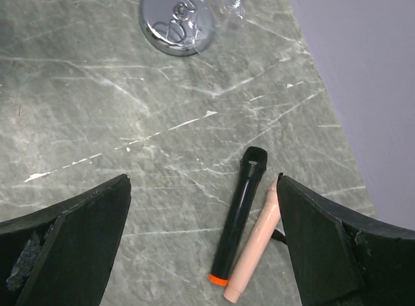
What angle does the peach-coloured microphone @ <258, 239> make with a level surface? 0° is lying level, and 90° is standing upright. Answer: 3°
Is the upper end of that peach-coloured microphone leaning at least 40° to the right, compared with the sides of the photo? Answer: No
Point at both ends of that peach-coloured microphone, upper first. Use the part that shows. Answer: <283, 183> and <230, 301>
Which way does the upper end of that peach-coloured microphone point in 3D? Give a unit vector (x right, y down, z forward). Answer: x=0.46, y=-0.87, z=0.19
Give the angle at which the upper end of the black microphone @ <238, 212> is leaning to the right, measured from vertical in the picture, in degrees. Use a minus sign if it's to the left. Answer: 18
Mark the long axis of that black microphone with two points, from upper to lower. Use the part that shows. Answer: <259, 147> and <216, 283>
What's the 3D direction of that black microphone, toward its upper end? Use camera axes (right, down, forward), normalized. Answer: x=0.32, y=-0.94, z=0.14
